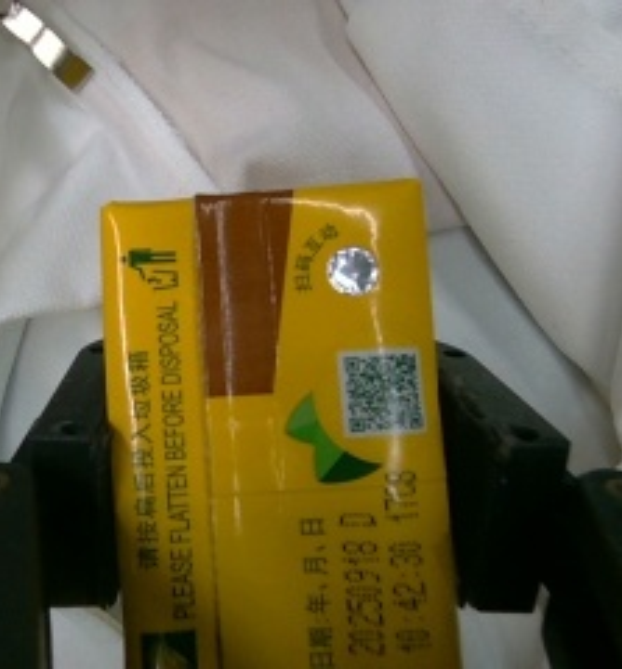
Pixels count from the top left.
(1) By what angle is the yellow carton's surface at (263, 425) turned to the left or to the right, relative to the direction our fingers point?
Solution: Left by 6°.
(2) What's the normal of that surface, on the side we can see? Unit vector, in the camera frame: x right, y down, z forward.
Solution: x=0.08, y=-0.03, z=-1.00
